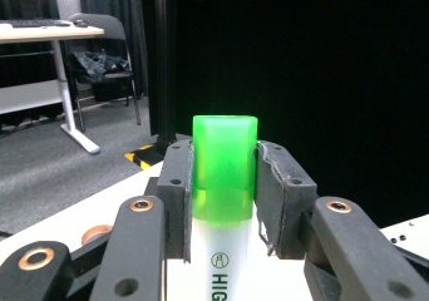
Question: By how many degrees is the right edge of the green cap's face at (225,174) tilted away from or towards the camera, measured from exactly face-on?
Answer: away from the camera by 4°

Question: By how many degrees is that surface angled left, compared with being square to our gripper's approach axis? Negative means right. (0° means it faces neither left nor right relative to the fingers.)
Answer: 1

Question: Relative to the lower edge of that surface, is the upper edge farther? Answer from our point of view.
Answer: no

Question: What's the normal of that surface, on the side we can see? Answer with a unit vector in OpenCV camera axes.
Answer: (0.03, 0.14, -0.99)

